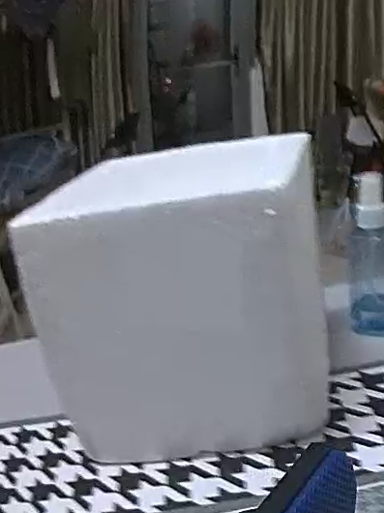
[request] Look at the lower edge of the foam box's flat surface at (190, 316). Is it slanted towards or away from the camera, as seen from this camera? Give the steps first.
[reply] Normal (right, down, forward): (-0.21, 0.37, -0.90)
Result: away from the camera
